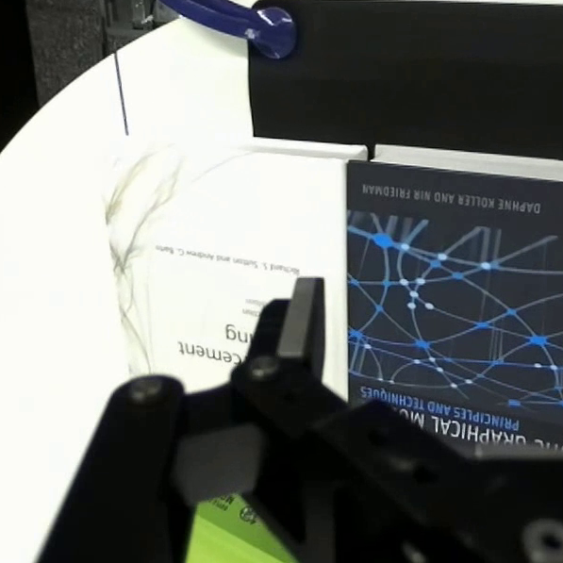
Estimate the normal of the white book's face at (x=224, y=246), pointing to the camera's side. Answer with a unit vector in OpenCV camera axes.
[-0.47, 0.40, -0.78]
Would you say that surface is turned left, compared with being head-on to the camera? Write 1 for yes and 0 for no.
1
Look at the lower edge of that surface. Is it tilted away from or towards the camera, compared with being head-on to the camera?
Away from the camera
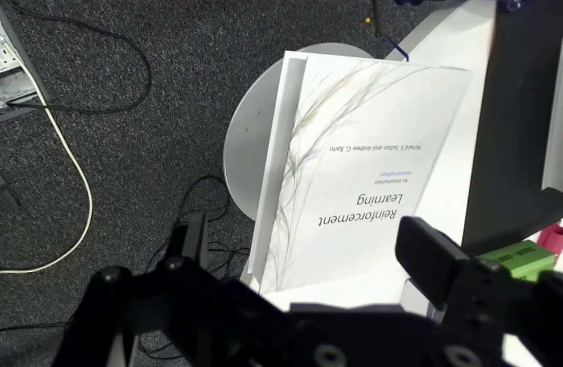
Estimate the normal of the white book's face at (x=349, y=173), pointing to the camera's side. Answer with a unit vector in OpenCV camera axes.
[0.46, 0.45, -0.76]
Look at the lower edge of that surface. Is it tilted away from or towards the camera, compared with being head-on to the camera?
Away from the camera
